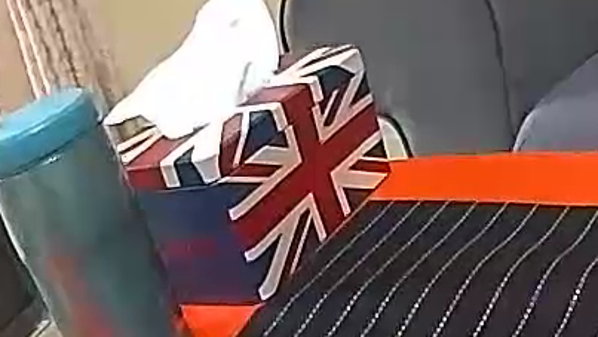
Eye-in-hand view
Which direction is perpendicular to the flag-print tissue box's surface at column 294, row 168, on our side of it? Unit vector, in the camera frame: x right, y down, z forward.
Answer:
(0.80, -0.03, -0.60)
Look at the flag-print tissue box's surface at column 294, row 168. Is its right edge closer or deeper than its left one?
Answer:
Deeper
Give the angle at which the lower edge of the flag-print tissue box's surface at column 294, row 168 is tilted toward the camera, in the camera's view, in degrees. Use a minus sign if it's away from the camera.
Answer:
3
